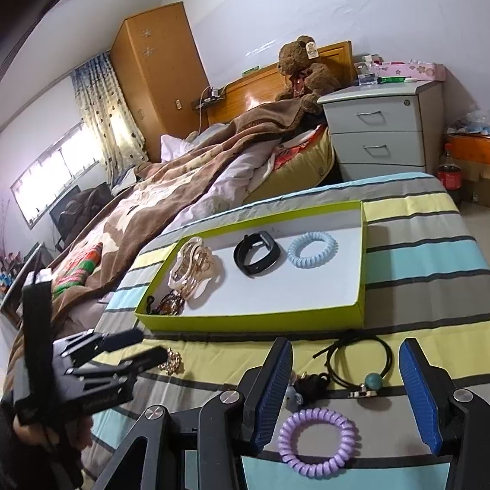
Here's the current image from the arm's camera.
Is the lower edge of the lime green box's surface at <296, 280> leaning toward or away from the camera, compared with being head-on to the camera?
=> toward the camera
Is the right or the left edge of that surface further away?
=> the left edge
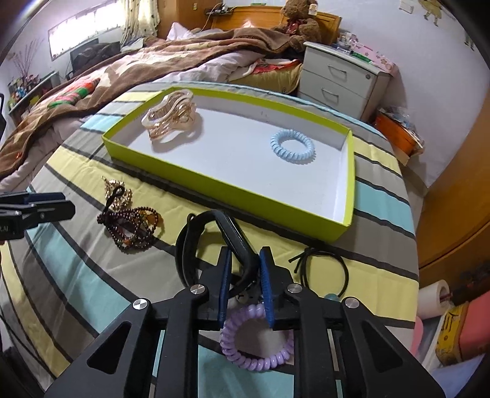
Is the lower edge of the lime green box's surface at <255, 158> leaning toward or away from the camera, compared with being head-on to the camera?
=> toward the camera
